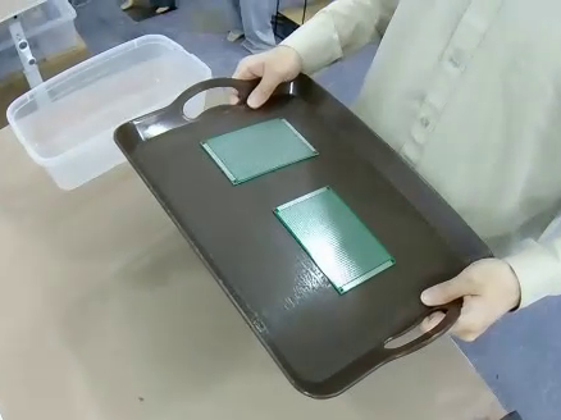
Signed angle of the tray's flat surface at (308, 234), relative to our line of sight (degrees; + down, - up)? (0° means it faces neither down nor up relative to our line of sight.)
-37
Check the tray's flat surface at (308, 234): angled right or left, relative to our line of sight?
right
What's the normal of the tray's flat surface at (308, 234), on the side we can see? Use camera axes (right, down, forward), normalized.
[0.15, -0.63, -0.76]
